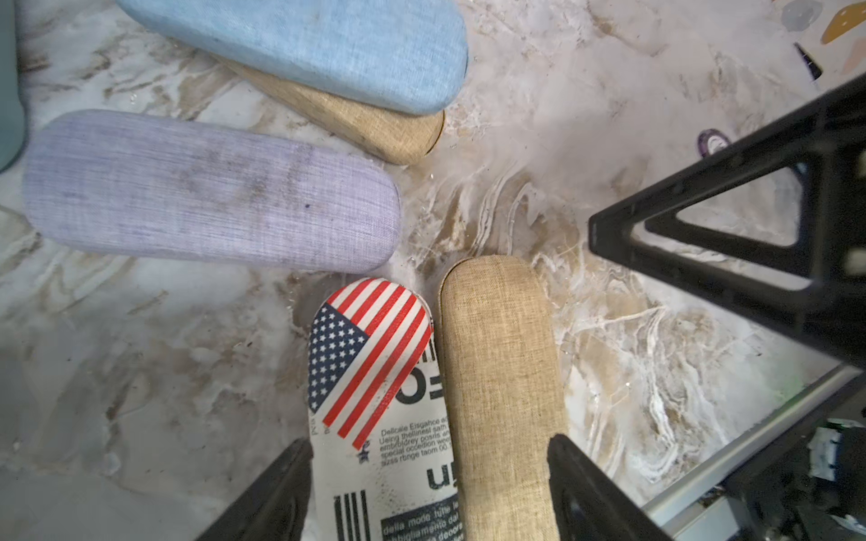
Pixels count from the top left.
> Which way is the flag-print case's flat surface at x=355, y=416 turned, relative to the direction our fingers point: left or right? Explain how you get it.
Normal (right, down, forward): (0.26, -0.26, -0.93)
Fingers: (-0.02, -0.42, 0.91)
Result: Right
